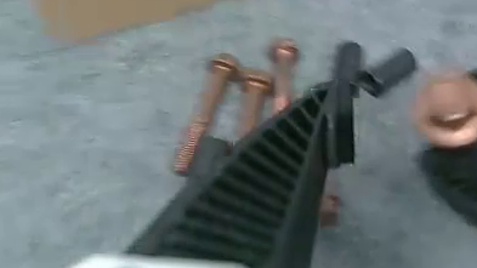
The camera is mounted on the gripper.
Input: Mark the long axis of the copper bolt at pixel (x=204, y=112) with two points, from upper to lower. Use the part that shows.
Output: (x=230, y=55) and (x=177, y=173)
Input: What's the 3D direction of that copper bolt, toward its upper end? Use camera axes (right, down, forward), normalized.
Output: [0.29, -0.83, 0.48]
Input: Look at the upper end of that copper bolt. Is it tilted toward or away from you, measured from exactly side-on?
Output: away
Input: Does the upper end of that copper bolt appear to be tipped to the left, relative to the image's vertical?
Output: no
